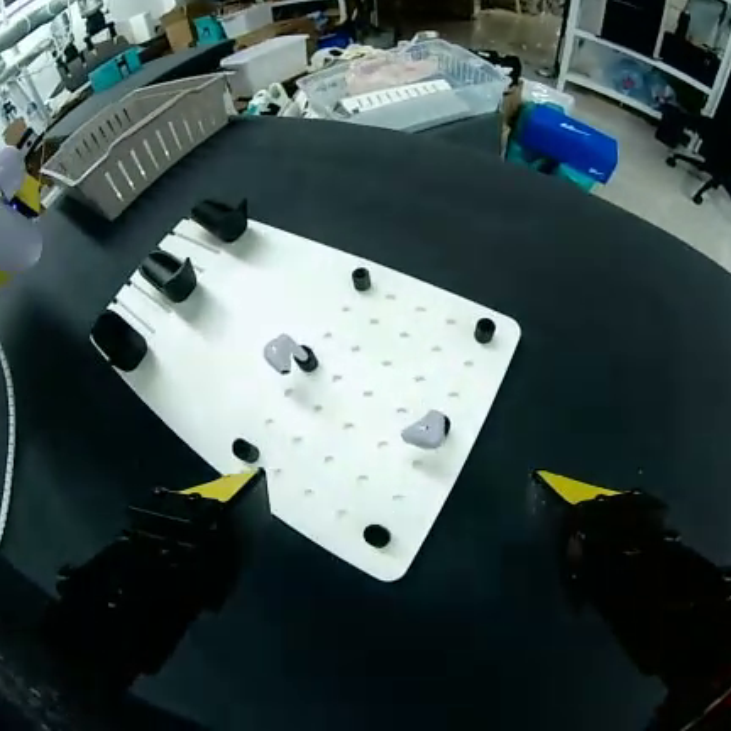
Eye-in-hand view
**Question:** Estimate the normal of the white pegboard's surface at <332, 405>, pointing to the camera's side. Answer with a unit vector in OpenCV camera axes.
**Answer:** [-0.13, -0.42, -0.90]

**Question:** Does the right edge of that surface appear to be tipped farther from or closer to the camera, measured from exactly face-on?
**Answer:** closer

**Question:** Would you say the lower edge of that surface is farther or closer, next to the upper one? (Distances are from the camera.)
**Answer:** closer

